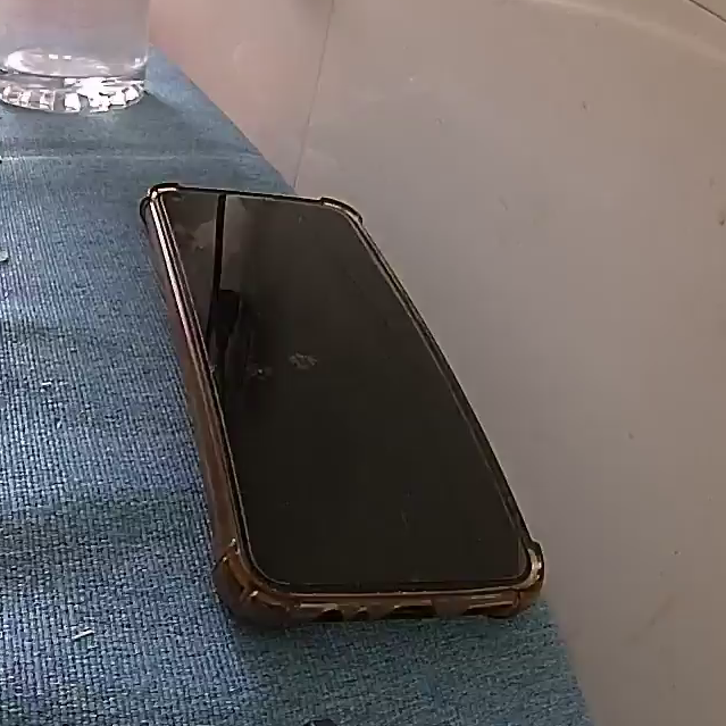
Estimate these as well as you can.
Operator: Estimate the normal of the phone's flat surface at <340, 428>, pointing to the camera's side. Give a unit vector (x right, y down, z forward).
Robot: [0.31, -0.74, -0.59]
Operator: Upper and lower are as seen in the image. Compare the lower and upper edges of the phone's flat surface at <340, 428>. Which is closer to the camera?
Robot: lower
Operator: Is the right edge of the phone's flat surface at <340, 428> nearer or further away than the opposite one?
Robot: further away
